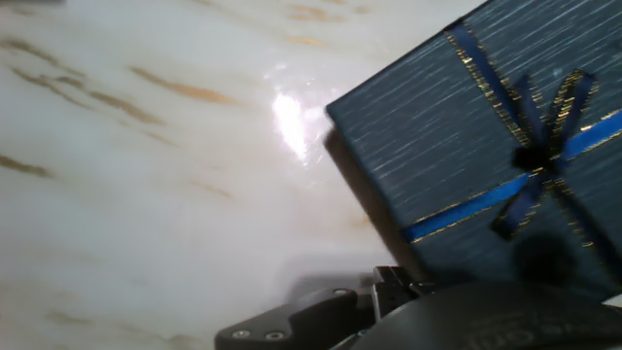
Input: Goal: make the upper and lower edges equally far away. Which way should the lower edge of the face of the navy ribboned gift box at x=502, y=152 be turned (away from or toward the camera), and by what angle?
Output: turn it 1° toward the camera
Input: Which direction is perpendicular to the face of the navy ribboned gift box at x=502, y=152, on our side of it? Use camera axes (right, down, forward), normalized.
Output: [-0.20, 0.07, -0.98]
